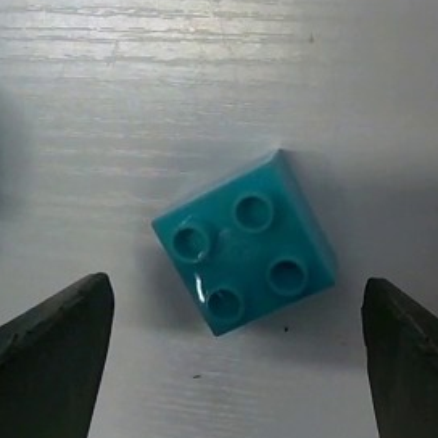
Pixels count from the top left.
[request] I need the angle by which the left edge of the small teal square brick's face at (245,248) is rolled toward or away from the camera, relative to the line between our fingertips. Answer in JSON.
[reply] {"direction": "away", "degrees": 4}
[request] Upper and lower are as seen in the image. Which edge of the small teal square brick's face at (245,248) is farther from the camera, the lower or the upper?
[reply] Lower.
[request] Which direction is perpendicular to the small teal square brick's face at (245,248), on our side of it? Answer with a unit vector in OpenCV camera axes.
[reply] x=-0.14, y=0.28, z=-0.95
